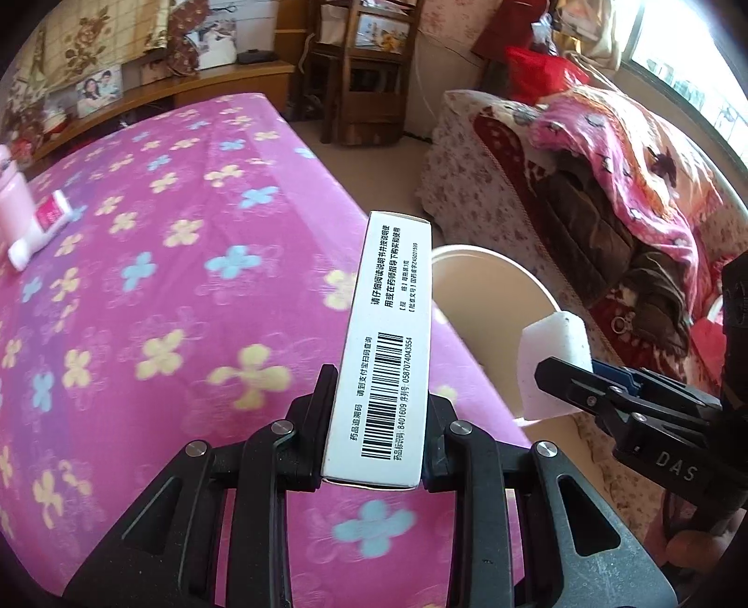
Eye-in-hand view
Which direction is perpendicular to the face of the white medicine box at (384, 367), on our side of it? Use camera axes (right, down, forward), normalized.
(0.14, -0.52, -0.84)
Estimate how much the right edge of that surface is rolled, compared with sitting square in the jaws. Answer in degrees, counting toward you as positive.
-6
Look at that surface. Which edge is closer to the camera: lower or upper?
the lower edge
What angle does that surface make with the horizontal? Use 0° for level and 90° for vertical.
5 deg
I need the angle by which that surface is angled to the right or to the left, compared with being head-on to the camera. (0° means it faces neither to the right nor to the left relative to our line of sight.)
to the right by 10 deg
